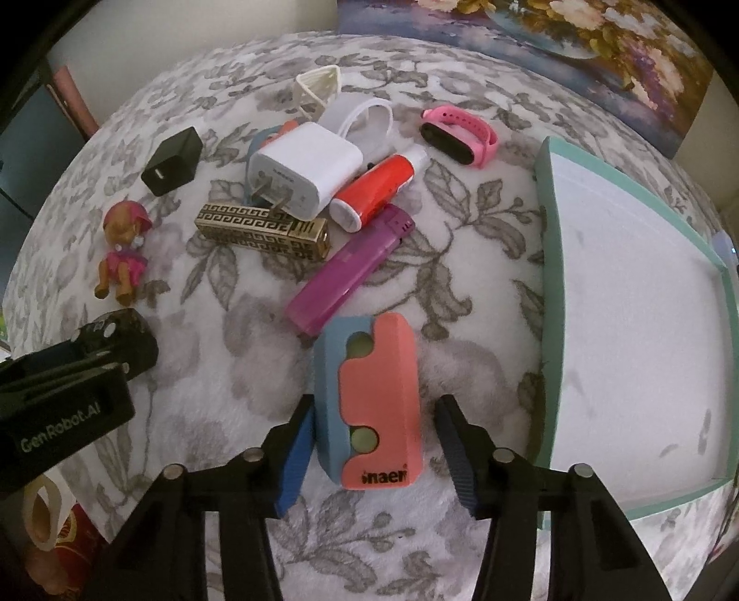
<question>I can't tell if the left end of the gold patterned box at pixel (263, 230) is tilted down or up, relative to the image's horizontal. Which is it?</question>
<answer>up</answer>
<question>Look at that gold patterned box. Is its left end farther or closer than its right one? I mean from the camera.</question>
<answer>farther</answer>
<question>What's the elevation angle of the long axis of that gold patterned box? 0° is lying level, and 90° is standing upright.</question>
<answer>2 deg</answer>
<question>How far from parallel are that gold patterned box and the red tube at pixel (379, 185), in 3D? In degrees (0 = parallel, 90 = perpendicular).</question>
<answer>70 deg</answer>
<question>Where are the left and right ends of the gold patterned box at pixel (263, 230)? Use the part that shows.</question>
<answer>(195, 217) and (330, 246)</answer>
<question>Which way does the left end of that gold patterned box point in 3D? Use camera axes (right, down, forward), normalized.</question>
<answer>[-0.95, -0.29, 0.11]</answer>
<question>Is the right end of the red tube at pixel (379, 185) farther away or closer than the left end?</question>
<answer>farther away</answer>
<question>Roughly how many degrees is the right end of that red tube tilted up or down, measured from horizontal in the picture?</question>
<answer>39 deg up</answer>
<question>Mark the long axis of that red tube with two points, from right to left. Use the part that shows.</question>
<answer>(425, 150) and (335, 222)</answer>
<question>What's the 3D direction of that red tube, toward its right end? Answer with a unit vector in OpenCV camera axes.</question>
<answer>[0.62, -0.71, 0.34]</answer>
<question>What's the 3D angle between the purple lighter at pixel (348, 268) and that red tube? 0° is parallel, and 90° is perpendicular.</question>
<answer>6 deg</answer>
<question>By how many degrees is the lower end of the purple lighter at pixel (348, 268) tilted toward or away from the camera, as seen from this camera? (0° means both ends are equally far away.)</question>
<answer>18 deg toward</answer>
